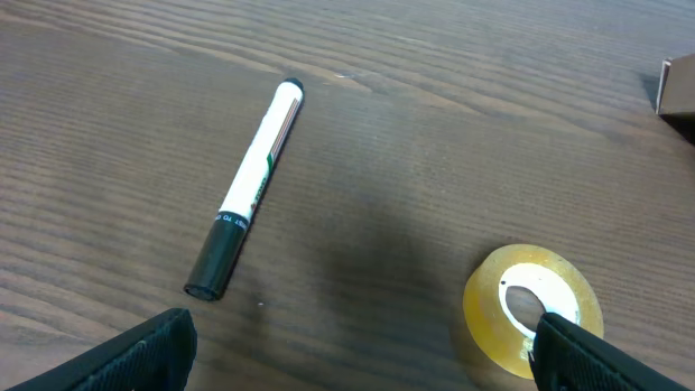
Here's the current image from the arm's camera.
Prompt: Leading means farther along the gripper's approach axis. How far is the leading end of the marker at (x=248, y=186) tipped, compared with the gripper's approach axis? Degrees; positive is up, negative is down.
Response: 30

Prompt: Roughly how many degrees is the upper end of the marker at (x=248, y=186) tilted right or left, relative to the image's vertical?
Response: Right by 24 degrees.

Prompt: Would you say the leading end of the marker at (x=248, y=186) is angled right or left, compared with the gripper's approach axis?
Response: Right.

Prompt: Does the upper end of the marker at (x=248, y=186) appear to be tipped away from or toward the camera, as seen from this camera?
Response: Away.

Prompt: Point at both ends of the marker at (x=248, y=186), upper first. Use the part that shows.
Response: (x=297, y=80) and (x=198, y=298)

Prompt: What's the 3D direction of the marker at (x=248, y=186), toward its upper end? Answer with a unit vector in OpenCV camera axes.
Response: [0.22, -0.81, 0.55]

